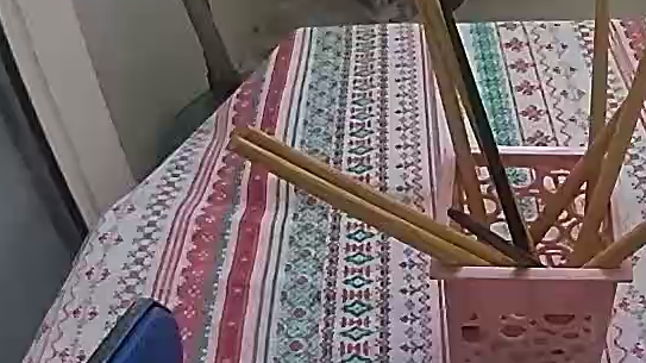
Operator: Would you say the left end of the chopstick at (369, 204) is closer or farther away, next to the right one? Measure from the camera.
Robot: Closer.
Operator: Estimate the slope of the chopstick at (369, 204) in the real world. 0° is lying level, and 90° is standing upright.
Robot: 53 degrees.
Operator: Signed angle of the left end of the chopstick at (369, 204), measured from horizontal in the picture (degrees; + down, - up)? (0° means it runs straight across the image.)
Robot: -27
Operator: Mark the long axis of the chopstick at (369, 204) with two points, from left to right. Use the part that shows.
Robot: (234, 134) and (506, 271)
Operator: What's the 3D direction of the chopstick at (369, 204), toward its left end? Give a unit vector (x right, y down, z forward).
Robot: [-0.63, -0.32, -0.71]
